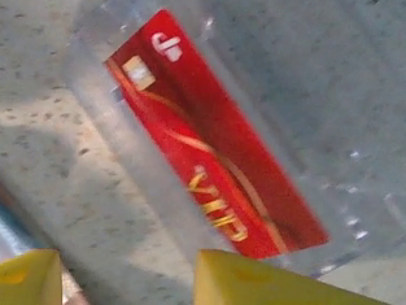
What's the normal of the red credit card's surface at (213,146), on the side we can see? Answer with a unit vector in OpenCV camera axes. x=-0.52, y=0.47, z=-0.71
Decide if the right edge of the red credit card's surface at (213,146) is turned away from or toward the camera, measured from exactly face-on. toward the camera
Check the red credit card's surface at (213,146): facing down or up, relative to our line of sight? down
